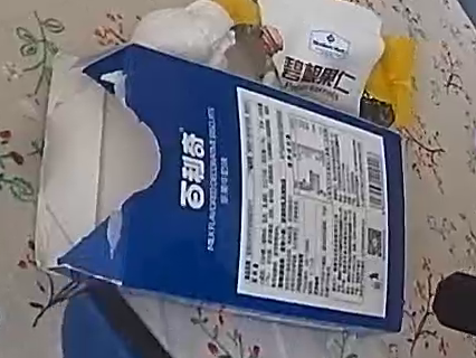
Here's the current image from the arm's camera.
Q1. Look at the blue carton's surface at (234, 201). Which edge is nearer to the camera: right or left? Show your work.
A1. Normal (right, down, forward): (0.62, -0.29, -0.73)
Result: the left edge

